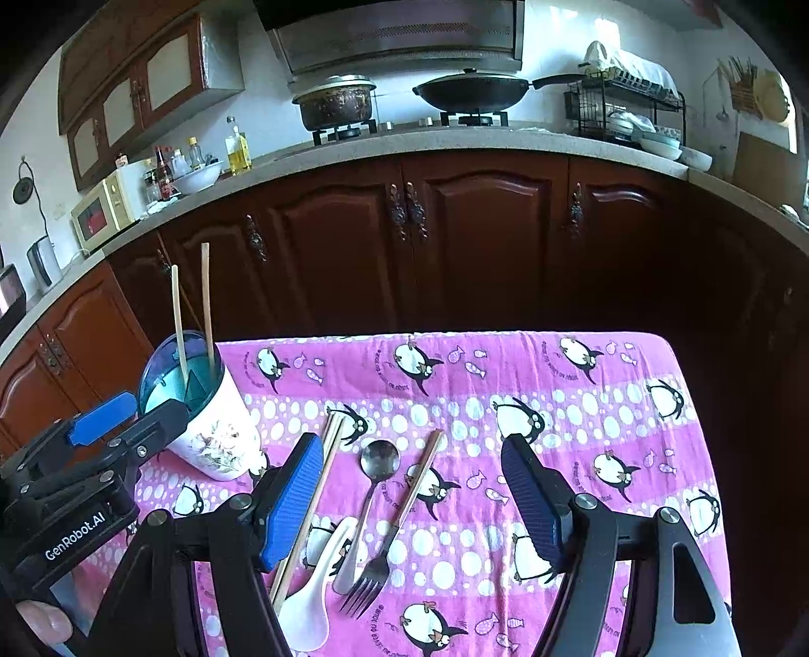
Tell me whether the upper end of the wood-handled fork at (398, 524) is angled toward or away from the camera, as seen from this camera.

away

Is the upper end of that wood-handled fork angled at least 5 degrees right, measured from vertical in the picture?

yes

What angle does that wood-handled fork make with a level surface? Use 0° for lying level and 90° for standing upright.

3 degrees

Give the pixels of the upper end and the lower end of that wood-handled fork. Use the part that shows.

(439, 429) and (352, 616)

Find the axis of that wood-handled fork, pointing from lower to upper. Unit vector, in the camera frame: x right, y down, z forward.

(0.39, -0.63, 0.67)

